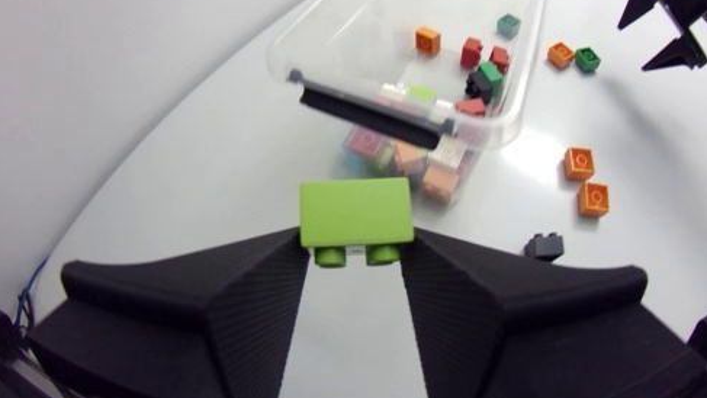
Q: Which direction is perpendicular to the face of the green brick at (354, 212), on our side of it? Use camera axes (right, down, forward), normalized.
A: [-0.01, -0.27, -0.96]
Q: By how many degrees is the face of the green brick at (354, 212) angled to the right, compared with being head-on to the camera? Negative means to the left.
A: 0
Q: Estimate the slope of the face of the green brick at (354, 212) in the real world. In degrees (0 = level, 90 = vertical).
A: 12 deg
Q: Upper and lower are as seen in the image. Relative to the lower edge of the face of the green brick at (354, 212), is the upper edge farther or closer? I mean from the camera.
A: farther
